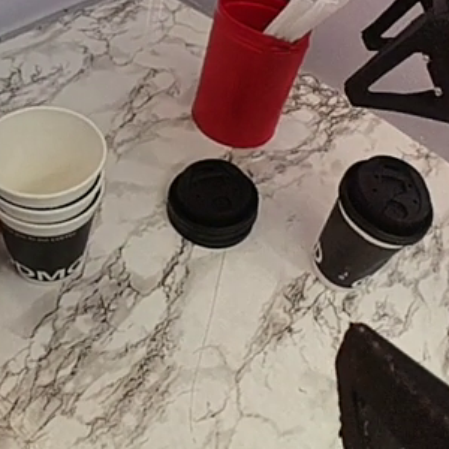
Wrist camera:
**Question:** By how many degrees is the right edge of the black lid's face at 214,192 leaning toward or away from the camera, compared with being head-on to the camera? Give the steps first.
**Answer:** Normal (right, down, forward): (0.13, -0.53, -0.84)
Result: 8° away.

